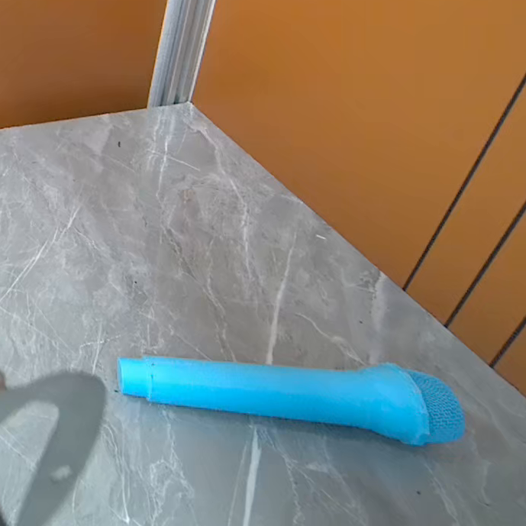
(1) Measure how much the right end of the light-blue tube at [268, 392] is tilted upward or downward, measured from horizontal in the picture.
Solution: 6 degrees down.
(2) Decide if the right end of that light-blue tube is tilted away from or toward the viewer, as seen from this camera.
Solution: Away.
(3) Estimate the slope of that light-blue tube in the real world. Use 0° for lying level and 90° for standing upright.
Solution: 4 degrees.
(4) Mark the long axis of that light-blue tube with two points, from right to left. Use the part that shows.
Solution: [463, 413] and [120, 377]
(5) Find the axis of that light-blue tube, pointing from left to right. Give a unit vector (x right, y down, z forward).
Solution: x=0.93, y=-0.04, z=0.37
